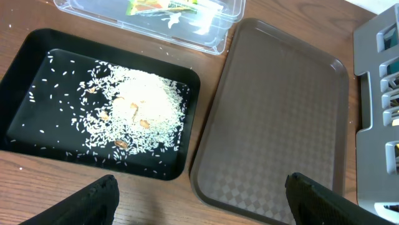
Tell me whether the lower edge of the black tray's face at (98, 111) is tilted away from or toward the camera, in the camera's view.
Toward the camera
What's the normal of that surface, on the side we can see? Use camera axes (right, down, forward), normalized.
x=0.24, y=-0.28, z=-0.93
